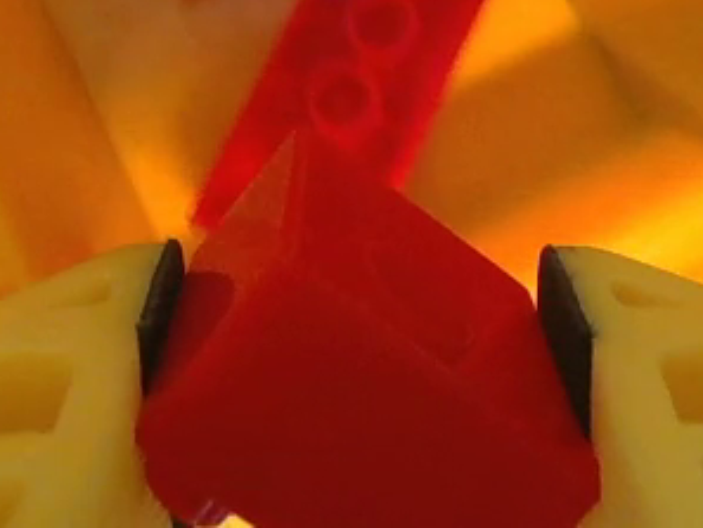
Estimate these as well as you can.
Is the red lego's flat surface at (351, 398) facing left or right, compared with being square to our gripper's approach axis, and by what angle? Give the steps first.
Normal (right, down, forward): (-0.01, 0.44, -0.90)
Fingers: (0.00, -0.70, 0.72)
Result: 0 degrees
